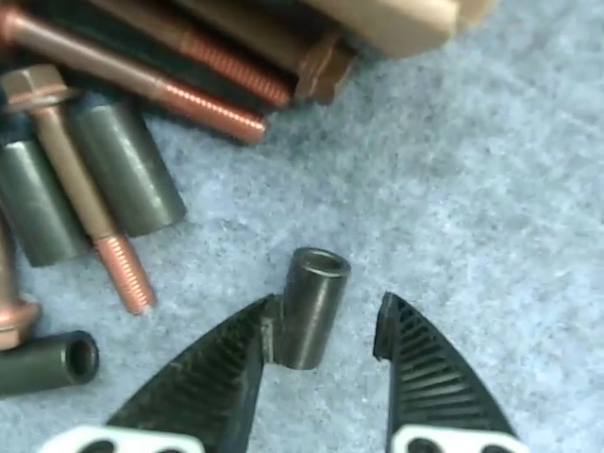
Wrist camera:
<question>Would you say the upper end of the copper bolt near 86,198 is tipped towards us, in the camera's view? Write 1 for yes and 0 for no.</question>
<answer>1</answer>
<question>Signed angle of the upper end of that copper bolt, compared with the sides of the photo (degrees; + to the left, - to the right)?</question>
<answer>27</answer>
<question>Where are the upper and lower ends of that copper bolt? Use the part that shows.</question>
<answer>22,68 and 143,311</answer>
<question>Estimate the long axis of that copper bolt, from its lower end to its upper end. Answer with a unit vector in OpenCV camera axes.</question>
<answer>[-0.23, -0.87, -0.43]</answer>
